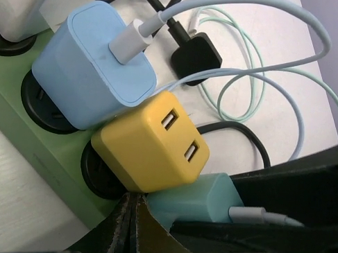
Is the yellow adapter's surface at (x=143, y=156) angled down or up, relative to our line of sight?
down
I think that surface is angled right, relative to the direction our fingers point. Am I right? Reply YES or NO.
NO
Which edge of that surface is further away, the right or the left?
the left edge
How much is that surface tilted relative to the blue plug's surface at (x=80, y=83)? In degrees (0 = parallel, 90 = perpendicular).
5°
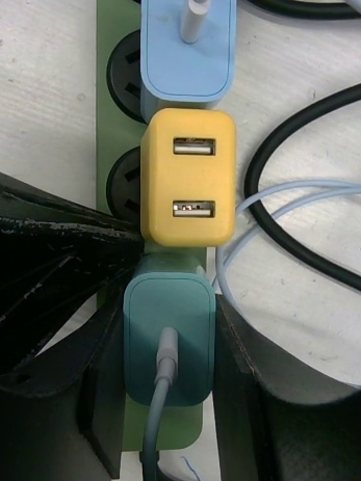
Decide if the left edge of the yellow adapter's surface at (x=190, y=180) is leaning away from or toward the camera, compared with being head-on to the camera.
toward the camera
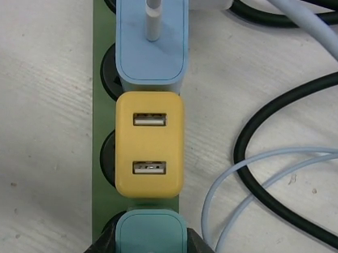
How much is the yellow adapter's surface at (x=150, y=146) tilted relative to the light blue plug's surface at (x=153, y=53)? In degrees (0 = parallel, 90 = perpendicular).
0°
